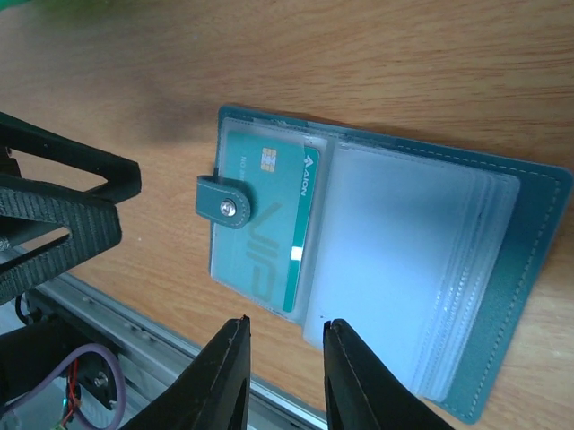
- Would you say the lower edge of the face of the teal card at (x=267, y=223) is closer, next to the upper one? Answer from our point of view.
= No
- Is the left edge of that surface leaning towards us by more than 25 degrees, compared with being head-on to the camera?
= No
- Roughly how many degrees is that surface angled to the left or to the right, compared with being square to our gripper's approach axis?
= Left by 35 degrees
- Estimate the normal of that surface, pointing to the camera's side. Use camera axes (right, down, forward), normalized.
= [-0.56, 0.19, -0.81]
